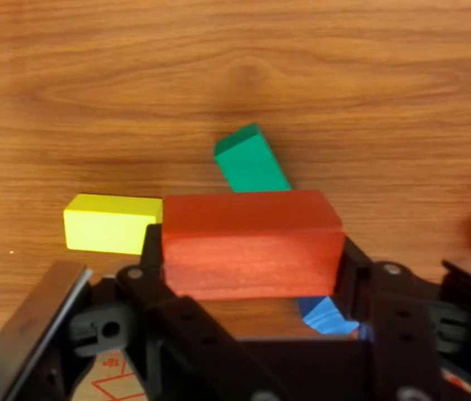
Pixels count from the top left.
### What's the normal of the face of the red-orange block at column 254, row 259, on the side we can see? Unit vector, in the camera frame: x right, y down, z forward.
(0.16, 0.43, -0.89)

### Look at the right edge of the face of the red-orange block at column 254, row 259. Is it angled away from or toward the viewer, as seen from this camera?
Away

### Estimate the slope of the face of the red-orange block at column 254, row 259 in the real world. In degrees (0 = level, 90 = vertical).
10 degrees

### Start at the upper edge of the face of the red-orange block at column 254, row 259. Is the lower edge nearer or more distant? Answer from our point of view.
More distant

